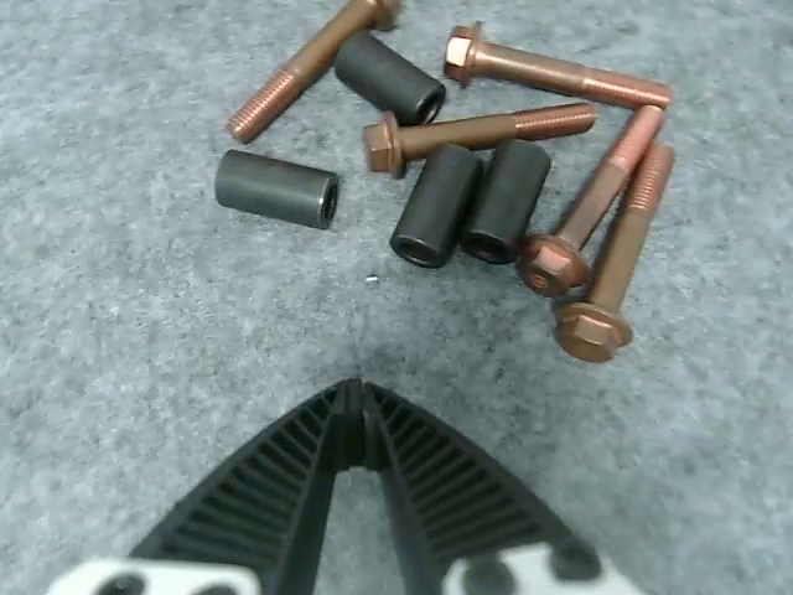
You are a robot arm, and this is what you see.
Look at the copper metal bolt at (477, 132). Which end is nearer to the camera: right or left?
Left.
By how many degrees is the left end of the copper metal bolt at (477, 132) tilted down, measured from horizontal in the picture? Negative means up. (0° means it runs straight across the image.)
8
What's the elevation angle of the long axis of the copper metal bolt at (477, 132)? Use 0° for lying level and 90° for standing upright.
7 degrees.
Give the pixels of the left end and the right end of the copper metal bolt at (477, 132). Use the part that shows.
(366, 147) and (596, 115)
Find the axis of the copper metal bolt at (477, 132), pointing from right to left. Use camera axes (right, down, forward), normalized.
x=-0.97, y=0.18, z=-0.17
